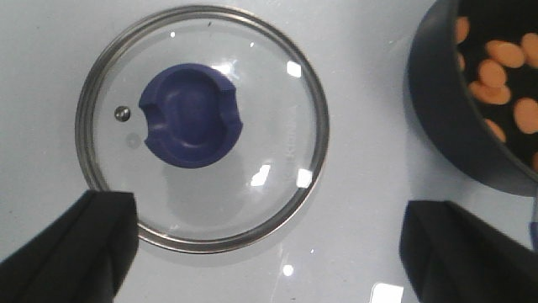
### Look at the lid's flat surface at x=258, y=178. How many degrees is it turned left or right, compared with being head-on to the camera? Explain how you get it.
Normal (right, down, forward): (0.02, -0.08, -1.00)
Result: 0 degrees

